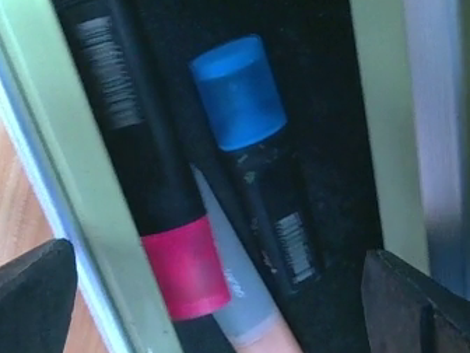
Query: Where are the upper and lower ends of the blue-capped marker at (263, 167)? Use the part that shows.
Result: (220, 44) and (306, 288)
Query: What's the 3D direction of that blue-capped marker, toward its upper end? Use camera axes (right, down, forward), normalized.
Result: [-0.31, -0.81, -0.50]
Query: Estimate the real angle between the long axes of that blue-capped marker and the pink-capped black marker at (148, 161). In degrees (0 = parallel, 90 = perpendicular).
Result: 15 degrees.
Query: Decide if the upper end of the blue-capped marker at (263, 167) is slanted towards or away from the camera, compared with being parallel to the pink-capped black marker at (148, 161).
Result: Towards.
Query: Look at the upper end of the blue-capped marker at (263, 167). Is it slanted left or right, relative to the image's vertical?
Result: Left.
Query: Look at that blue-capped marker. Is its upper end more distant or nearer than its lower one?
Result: Nearer.
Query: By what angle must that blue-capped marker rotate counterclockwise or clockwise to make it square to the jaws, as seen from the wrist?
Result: Turn it clockwise by 18 degrees.
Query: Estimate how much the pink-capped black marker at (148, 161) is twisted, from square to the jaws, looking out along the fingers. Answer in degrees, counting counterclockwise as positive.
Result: 18
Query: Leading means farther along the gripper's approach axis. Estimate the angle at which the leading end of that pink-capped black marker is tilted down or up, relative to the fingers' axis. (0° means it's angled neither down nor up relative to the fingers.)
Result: Up by 58 degrees.
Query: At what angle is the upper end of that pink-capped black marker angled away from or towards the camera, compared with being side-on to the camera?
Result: Towards by 13 degrees.
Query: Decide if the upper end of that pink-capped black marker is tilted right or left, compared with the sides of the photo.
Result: Left.
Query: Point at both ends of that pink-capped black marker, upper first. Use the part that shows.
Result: (92, 0) and (202, 316)
